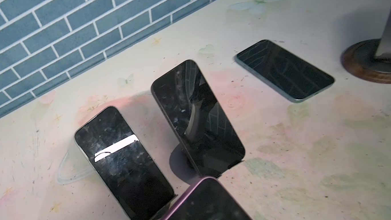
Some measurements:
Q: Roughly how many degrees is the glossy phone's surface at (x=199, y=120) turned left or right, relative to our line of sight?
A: 26 degrees right
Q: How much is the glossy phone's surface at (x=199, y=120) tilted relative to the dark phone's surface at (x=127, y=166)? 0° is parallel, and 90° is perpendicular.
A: 4 degrees
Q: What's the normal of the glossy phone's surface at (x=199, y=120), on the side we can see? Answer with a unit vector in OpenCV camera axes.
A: x=0.42, y=-0.19, z=-0.89
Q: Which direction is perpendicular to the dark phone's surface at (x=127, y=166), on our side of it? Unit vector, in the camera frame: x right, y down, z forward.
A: x=0.48, y=-0.19, z=-0.86
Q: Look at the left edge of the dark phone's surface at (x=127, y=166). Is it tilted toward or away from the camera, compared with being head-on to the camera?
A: Toward the camera
